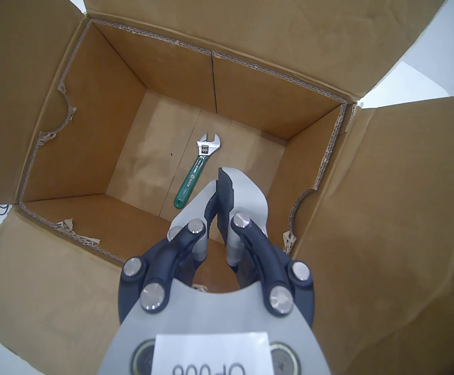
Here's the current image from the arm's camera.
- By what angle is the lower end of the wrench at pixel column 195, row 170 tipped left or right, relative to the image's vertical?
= Left by 25°
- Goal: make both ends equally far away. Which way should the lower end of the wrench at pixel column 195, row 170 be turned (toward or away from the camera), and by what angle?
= Turn it toward the camera by 1°
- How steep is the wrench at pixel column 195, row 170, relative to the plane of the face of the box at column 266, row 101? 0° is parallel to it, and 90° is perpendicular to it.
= 85°
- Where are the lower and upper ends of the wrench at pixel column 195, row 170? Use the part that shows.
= column 177, row 209 and column 213, row 132
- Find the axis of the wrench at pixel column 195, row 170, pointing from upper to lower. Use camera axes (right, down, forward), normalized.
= (-0.43, 0.90, 0.03)
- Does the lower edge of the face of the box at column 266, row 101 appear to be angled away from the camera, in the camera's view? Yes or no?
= Yes
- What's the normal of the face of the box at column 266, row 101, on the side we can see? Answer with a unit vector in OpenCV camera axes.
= (-0.35, 0.94, 0.00)
